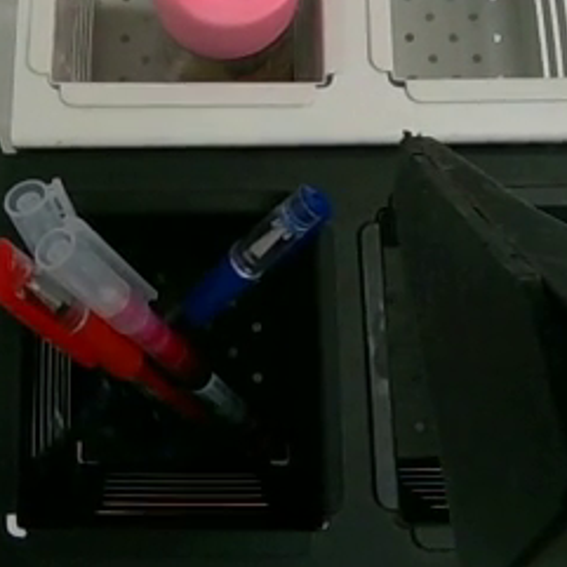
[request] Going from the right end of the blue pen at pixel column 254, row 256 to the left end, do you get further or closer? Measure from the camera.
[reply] further
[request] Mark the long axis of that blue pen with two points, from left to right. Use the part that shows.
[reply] column 183, row 319 and column 323, row 194
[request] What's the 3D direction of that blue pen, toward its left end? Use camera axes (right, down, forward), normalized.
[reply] x=-0.58, y=0.47, z=0.66
